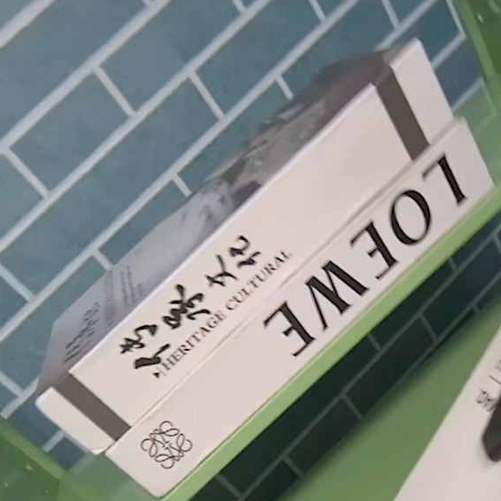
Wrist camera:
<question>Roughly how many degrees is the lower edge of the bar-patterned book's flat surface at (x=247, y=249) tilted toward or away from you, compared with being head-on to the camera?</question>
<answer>Away by 7°</answer>
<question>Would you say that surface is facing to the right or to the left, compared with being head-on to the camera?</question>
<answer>Right</answer>
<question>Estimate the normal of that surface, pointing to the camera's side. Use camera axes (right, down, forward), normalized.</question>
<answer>x=0.17, y=0.12, z=-0.98</answer>
